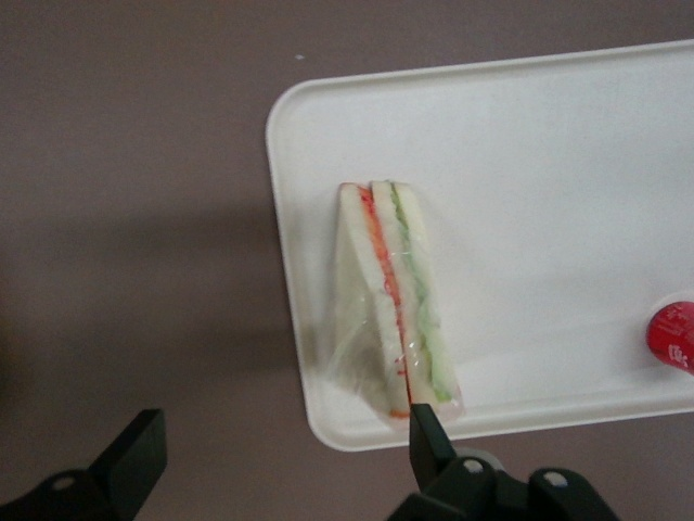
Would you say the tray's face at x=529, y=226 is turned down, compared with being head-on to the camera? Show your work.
Normal (right, down, forward): [0.03, 0.22, -0.98]
Result: yep
